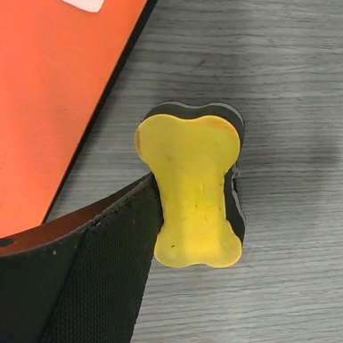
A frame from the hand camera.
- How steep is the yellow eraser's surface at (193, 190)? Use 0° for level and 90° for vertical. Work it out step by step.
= Normal (right, down, forward): (-0.22, 0.47, -0.86)
Up: (-0.11, 0.26, -0.96)
Result: 14°.
